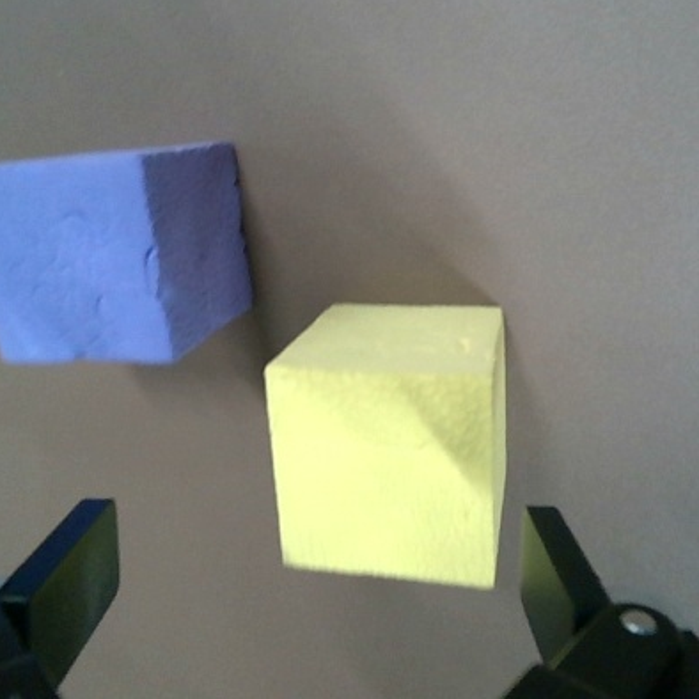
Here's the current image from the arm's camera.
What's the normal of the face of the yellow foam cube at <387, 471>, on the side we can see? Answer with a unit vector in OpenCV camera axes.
[-0.26, 0.32, -0.91]
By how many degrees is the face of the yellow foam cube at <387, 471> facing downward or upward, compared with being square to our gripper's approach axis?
Down by 8 deg.
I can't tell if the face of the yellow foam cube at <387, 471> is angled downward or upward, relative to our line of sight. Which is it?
Down.
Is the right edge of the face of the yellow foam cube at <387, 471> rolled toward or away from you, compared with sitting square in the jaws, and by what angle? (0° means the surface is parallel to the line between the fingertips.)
Toward by 14 deg.
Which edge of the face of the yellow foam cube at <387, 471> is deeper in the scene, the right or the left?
Left.
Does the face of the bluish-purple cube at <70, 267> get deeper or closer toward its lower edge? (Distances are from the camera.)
Deeper.
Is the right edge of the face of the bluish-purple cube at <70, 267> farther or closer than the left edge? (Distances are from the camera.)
Closer.
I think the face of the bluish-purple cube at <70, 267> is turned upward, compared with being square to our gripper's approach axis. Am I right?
Nope.
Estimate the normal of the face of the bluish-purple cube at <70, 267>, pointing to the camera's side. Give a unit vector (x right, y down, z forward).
[-0.25, 0.33, -0.91]
